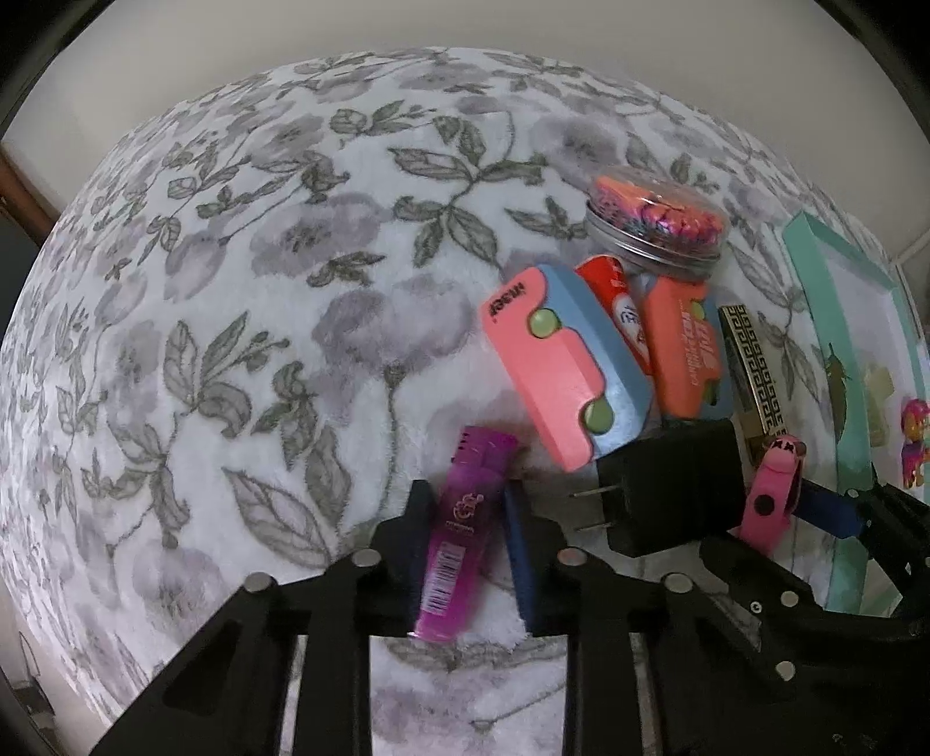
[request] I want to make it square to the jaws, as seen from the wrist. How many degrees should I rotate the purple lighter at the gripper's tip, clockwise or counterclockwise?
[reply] Turn it 14 degrees counterclockwise
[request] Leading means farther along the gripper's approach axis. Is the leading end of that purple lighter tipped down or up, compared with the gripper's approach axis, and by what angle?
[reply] 61 degrees up
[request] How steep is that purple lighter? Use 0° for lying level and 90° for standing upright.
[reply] 1 degree
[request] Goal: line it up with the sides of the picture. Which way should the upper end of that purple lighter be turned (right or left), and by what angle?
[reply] Turn it 13 degrees left
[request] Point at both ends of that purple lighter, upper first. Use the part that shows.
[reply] (485, 428) and (436, 642)
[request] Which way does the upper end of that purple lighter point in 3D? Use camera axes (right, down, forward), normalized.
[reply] (0.21, -0.93, 0.29)
